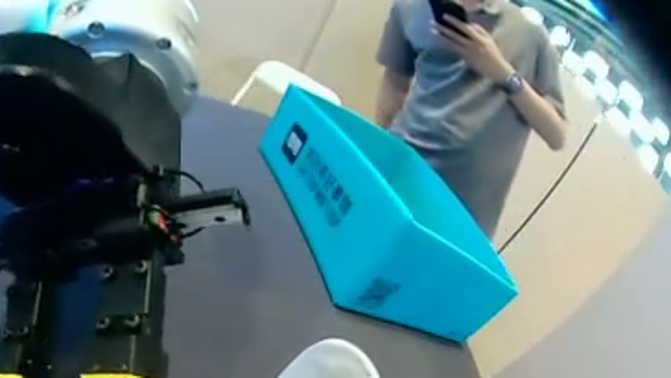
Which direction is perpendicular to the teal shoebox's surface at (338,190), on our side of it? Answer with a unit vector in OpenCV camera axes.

(-0.75, -0.29, -0.60)

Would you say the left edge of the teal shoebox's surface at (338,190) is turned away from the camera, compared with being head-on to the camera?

Yes

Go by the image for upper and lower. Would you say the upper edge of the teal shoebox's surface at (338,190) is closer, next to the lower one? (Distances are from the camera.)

No

